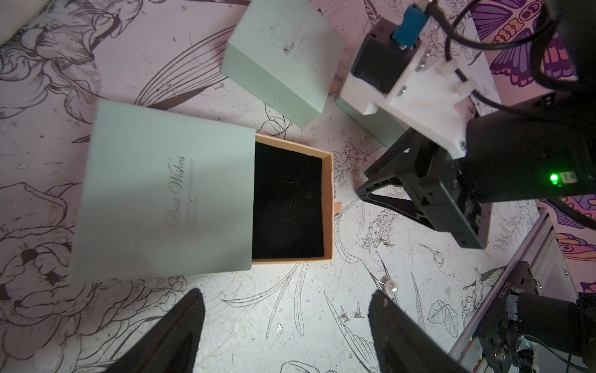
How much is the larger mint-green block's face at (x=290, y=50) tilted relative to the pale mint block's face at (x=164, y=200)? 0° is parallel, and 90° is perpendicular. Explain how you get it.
Normal (right, down, forward): (0.47, -0.15, -0.87)
Other normal: (0.48, -0.13, -0.87)
Result: 1°.

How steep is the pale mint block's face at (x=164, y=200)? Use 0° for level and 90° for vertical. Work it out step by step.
Normal (right, down, forward): (0.48, -0.13, -0.87)
Up: (0.48, -0.14, -0.87)
Result: 0°.

